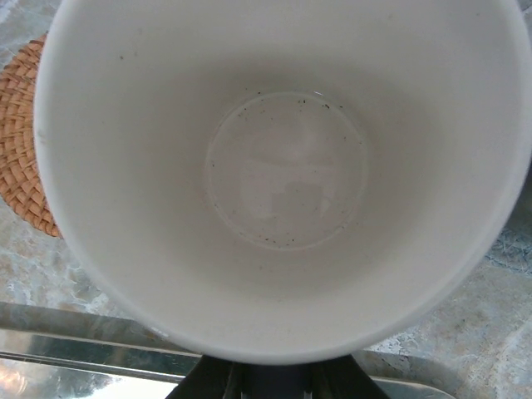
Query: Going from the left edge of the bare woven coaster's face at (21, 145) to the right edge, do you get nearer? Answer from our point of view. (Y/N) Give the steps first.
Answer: Normal (right, down, forward): (-0.08, -0.02, -1.00)
Result: Y
